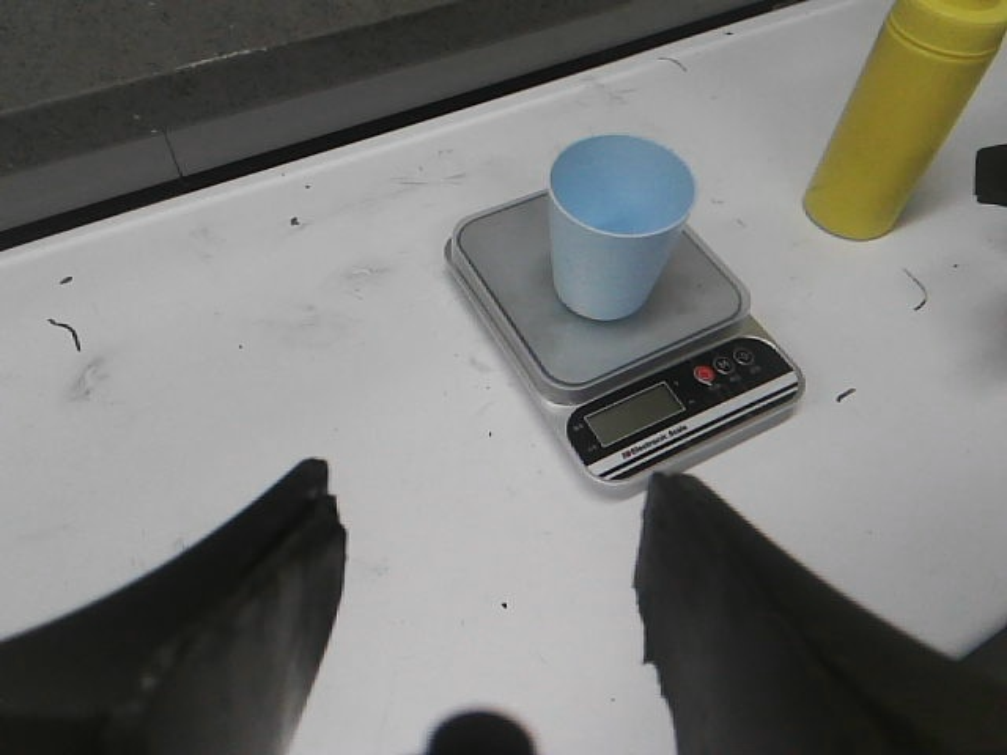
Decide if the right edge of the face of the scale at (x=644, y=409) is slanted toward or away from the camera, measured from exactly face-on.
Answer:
Away from the camera.
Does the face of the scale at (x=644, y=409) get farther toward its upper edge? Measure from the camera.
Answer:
Yep.
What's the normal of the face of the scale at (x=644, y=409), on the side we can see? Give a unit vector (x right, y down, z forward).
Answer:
(0.09, -0.48, -0.87)
